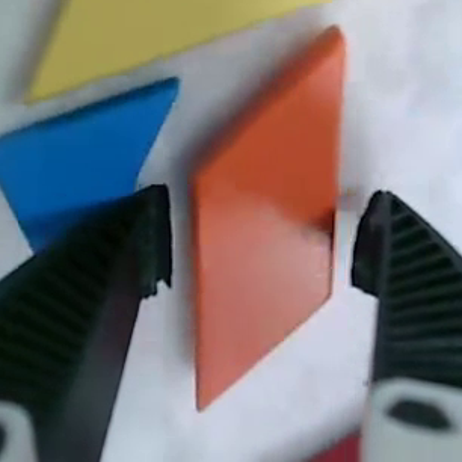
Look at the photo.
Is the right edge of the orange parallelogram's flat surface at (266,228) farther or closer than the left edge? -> Farther.
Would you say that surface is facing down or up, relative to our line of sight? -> Down.
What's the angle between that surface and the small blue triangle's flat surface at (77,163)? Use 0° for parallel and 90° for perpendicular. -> 11 degrees.
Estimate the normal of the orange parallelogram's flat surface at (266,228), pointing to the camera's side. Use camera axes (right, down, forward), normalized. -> [0.25, 0.52, -0.82]
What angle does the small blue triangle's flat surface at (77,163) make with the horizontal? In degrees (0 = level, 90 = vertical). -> 1 degree.
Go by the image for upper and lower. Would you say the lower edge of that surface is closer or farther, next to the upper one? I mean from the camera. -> Farther.
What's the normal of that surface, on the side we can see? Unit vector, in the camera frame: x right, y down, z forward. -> [0.06, 0.51, -0.86]
